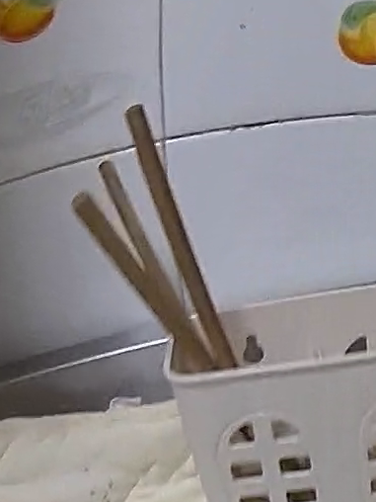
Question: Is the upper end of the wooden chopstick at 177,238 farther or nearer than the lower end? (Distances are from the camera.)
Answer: nearer

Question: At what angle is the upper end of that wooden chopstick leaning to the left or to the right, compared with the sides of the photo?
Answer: left by 20 deg

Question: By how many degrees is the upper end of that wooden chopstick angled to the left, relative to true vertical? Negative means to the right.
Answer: 12

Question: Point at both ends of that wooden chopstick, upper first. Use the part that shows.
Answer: 133,105 and 231,369

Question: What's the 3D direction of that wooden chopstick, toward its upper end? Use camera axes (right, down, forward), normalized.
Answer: x=-0.37, y=-0.86, z=-0.35

